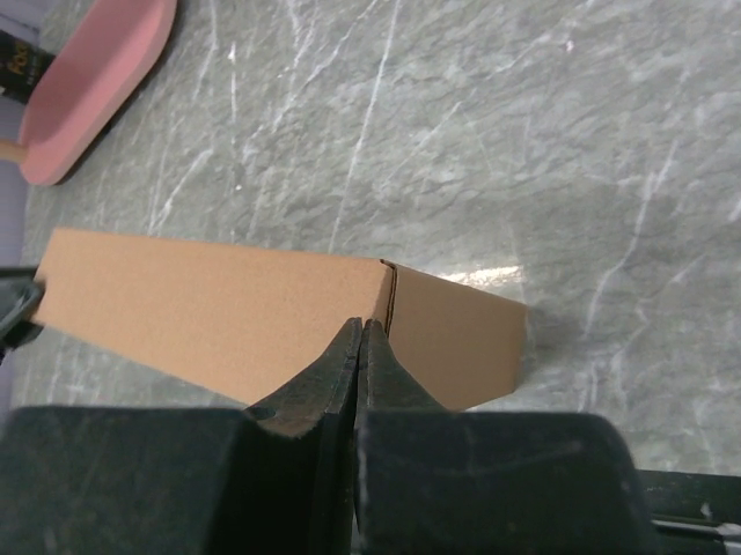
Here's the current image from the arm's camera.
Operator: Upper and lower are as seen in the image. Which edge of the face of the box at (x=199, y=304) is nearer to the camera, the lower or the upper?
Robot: the lower edge
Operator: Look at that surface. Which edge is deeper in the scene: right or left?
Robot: the left edge
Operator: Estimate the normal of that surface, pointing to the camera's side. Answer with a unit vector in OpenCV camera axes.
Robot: x=-0.52, y=-0.24, z=-0.82
